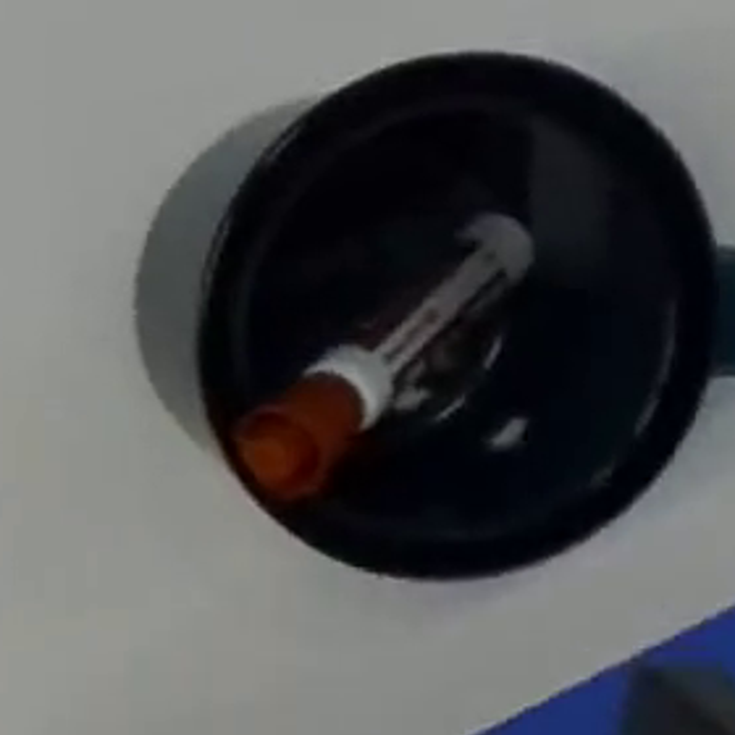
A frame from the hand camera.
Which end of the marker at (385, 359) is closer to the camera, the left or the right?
Left
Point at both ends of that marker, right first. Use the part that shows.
(527, 230) and (251, 482)
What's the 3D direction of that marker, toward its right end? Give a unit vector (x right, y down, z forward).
[0.45, -0.43, 0.78]
